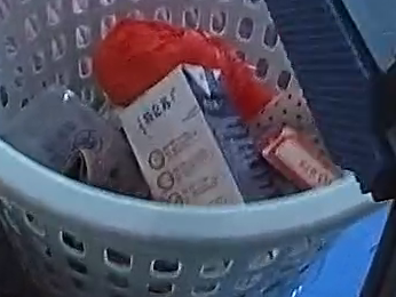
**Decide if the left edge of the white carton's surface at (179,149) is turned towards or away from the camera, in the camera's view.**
Away.

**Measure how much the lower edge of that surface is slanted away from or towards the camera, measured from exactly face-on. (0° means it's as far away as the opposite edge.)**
1 degree away.

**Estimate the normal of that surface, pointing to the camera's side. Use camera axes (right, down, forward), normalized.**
x=-0.53, y=0.01, z=-0.85

